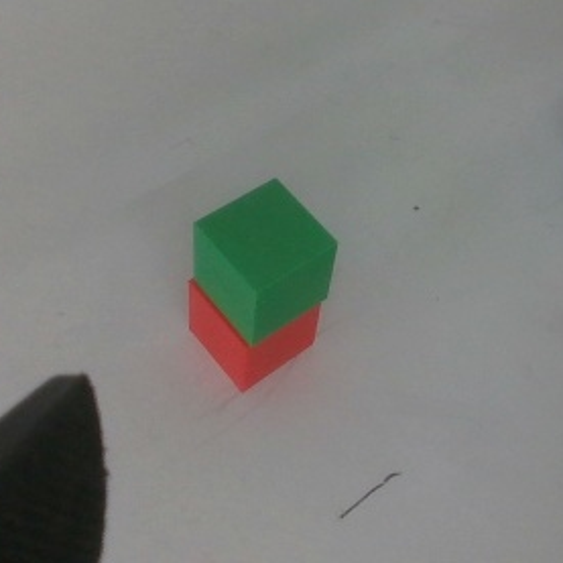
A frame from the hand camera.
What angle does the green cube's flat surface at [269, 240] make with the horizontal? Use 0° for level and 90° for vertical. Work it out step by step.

Normal (right, down, forward): [0.08, -0.51, -0.85]
Up: [0.01, -0.55, -0.83]
Result: 5°

